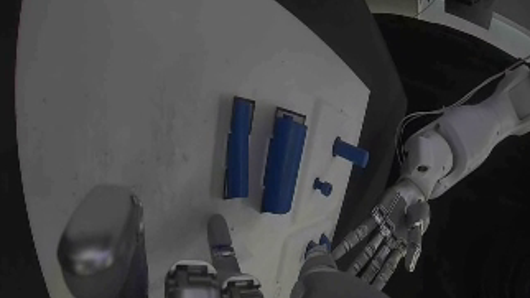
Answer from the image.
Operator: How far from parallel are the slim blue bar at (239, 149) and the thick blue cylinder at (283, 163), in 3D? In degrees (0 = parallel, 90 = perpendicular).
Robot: 4°
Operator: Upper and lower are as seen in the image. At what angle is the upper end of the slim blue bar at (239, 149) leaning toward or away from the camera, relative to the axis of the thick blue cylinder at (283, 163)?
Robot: Away by 2°
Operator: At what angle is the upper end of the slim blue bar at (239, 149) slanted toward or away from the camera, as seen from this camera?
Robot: Toward by 6°
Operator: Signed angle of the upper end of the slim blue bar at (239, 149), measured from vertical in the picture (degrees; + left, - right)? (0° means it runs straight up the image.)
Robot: -5
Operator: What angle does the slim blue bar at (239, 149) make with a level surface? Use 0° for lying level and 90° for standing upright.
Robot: 2°
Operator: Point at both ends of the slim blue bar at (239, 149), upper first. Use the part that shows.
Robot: (244, 97) and (235, 199)
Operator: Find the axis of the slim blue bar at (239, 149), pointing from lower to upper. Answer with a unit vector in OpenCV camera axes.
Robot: x=0.13, y=-0.99, z=-0.10
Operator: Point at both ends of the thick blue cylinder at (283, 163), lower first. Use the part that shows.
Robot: (274, 213) and (292, 112)
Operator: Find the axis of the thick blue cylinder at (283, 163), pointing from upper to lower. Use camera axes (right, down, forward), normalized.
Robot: x=-0.19, y=0.97, z=0.12
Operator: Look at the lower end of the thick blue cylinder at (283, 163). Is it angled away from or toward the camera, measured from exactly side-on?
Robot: Away
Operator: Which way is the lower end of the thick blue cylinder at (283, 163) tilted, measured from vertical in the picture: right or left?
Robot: Left
